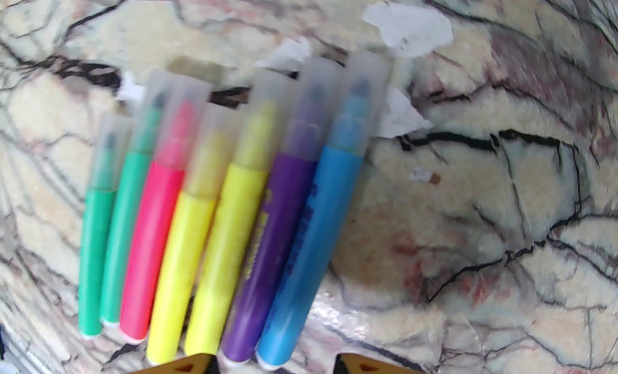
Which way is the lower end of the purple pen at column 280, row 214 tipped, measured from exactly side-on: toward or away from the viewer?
away

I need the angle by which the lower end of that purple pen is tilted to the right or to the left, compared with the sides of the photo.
17° left

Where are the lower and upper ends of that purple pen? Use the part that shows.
column 231, row 365 and column 327, row 59

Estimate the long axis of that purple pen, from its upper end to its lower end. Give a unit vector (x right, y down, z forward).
[-0.30, 0.95, 0.09]

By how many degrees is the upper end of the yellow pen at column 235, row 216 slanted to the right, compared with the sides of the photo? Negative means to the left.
15

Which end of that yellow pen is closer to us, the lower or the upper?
upper

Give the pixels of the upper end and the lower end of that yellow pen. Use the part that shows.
column 276, row 72 and column 199, row 358

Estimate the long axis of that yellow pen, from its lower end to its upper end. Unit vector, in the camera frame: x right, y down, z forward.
[0.29, -0.95, -0.11]

